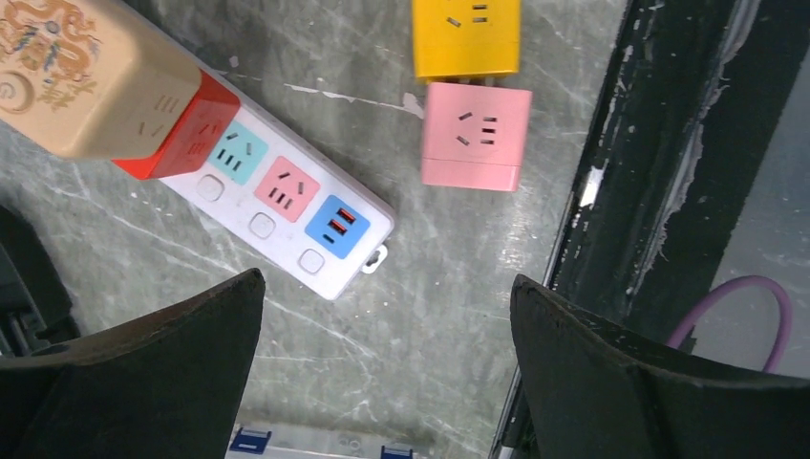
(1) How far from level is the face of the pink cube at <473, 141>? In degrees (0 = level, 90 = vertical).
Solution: 0°.
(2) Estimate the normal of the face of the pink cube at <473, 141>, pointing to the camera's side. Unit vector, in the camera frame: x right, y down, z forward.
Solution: (-0.03, 0.26, -0.97)
